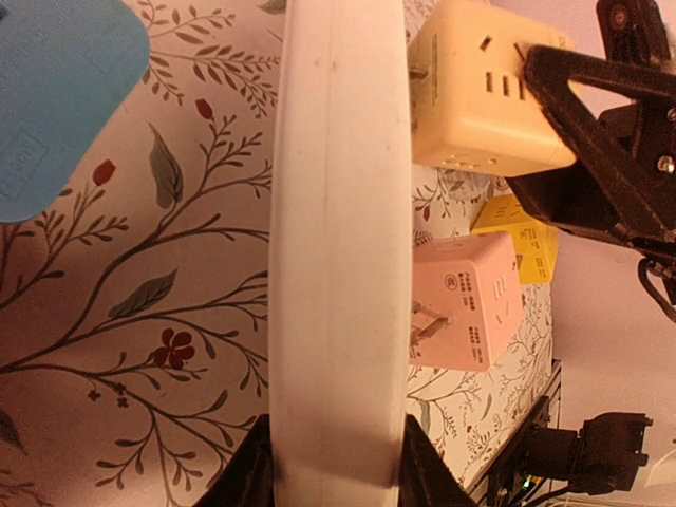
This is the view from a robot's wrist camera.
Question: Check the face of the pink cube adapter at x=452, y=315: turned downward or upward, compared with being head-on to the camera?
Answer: down

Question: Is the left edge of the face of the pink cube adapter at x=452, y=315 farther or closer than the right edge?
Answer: farther

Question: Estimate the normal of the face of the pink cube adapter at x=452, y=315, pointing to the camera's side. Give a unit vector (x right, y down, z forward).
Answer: [-0.66, 0.26, -0.70]

